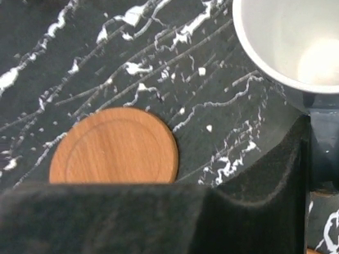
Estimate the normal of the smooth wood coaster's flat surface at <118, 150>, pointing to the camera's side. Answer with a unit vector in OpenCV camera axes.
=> x=-0.36, y=-0.13, z=-0.92
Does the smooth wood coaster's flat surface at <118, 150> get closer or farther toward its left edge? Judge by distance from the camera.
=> Farther
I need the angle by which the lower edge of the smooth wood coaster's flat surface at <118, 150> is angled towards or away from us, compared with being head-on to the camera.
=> 5° towards
